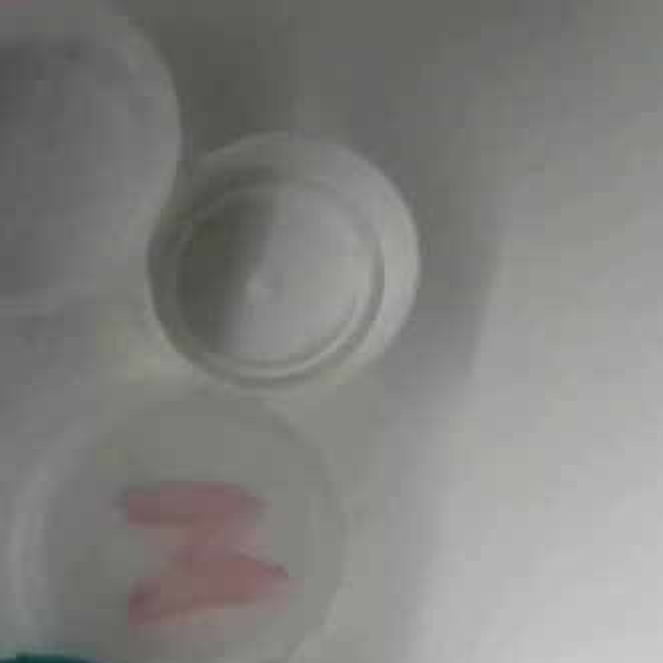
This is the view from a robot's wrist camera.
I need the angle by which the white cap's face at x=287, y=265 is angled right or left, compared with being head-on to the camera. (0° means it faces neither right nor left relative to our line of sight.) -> 14° right.
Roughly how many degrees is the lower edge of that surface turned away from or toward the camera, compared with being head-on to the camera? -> 15° toward.
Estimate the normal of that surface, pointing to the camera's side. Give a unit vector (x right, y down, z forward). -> [0.26, -0.21, -0.94]
